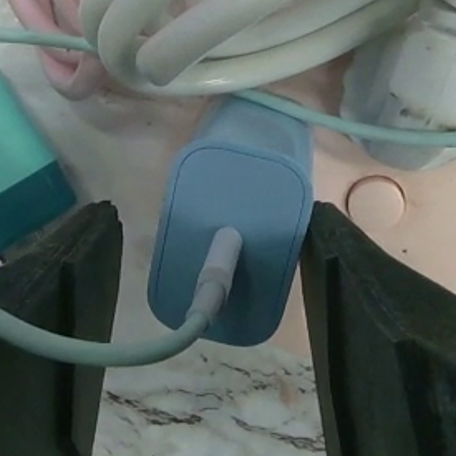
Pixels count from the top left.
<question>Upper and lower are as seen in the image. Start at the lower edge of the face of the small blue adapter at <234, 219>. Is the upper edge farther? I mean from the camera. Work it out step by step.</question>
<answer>Normal (right, down, forward): x=-0.06, y=0.29, z=-0.95
Result: no</answer>
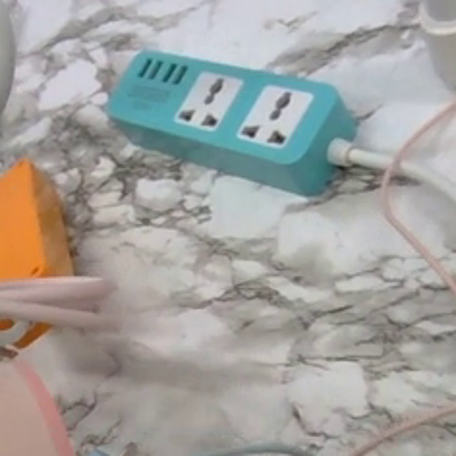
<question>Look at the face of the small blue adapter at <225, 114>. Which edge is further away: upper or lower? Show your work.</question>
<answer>Normal (right, down, forward): x=-0.45, y=-0.48, z=-0.75
Result: upper</answer>
